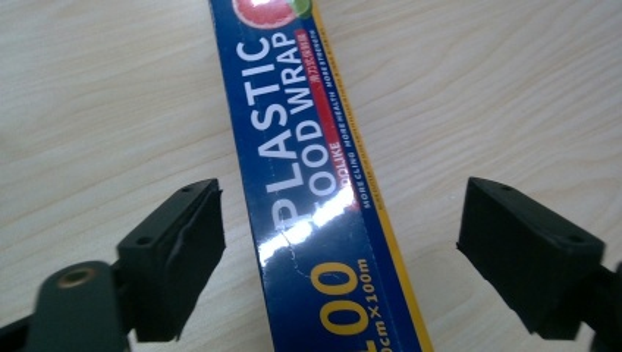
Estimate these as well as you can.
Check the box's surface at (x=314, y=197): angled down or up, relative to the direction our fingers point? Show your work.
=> Normal (right, down, forward): [0.04, -0.31, -0.95]
Fingers: [0.00, -0.32, 0.95]
Result: Up
